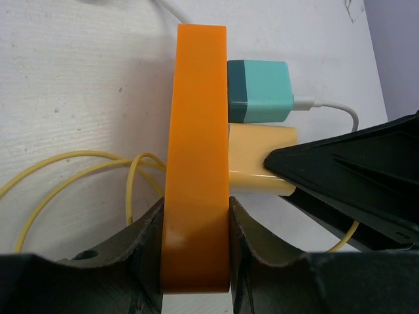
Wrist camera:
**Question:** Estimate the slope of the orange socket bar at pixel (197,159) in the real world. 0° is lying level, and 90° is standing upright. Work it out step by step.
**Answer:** Ends: lower (195,293); upper (200,24)
Axis, upper to lower (right, down, forward): (0.00, 0.94, -0.34)
Up: (0.61, -0.12, -0.78)
Result: 9 degrees

